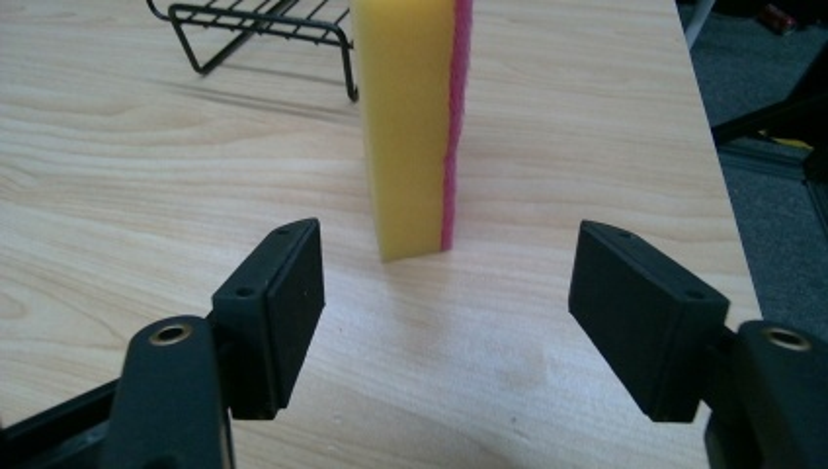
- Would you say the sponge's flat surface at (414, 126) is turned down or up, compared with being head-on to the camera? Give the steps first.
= Normal (right, down, forward): x=0.17, y=0.76, z=-0.62
Result: Down
